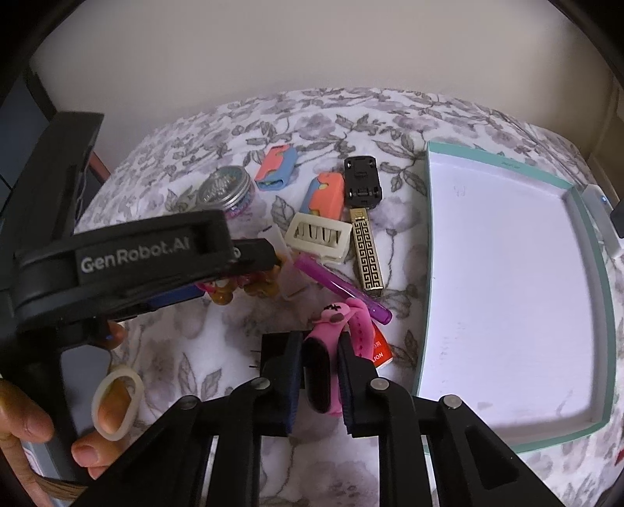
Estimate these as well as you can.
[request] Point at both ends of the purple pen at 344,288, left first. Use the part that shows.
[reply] 295,259 and 392,317
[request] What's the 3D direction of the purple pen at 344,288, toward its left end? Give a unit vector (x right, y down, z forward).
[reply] x=-0.86, y=-0.52, z=0.01
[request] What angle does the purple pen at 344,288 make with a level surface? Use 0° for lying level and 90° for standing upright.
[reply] 26°
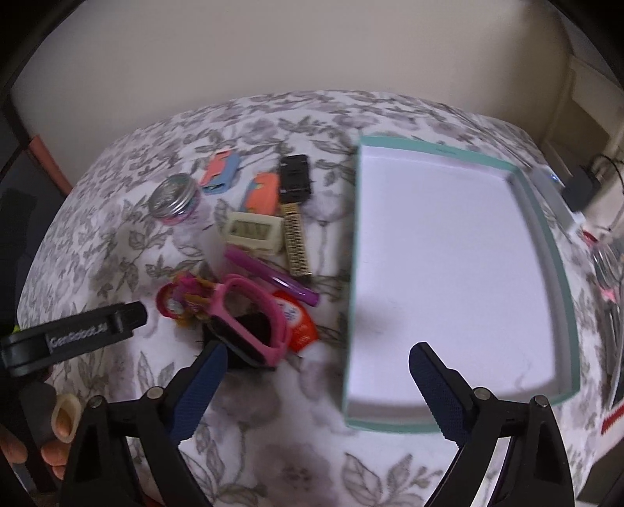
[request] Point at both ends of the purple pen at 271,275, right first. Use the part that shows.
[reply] 318,302 and 225,248
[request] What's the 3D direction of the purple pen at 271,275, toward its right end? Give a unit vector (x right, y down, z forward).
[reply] x=0.85, y=0.51, z=0.11
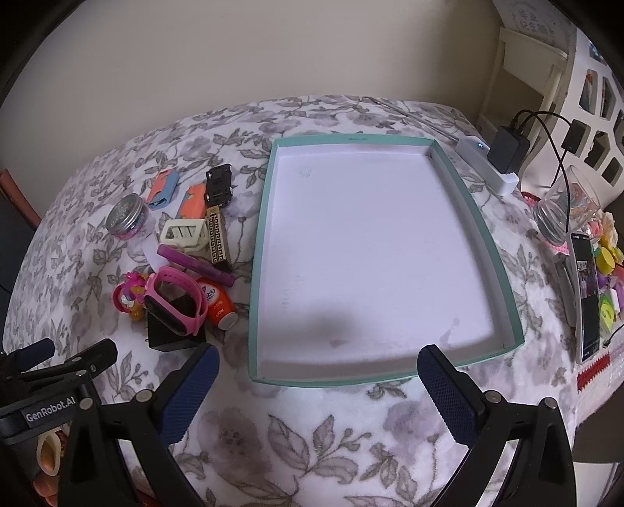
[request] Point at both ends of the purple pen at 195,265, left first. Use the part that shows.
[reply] 157,247 and 234,282
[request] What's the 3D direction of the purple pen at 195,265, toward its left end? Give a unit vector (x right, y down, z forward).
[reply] x=-0.89, y=-0.41, z=-0.20
